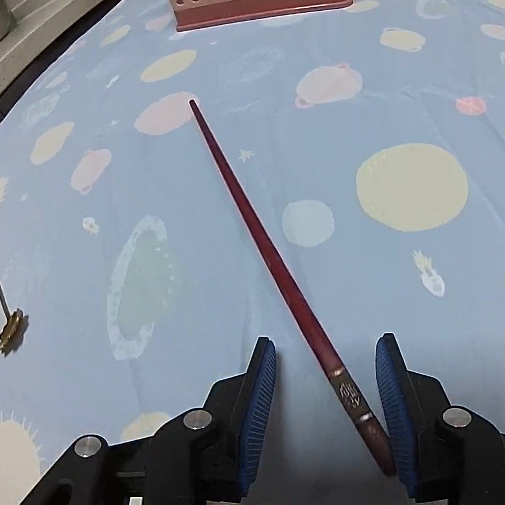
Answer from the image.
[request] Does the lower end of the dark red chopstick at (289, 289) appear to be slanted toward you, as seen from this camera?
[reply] yes
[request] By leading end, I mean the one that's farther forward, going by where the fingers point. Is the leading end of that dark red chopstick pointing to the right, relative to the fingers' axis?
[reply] no
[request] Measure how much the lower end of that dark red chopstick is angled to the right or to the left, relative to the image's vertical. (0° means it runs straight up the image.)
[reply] 29 deg to the right
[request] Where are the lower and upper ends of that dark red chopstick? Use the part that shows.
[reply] (397, 473) and (190, 100)
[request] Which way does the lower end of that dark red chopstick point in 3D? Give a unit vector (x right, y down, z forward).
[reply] [0.36, 0.71, -0.60]
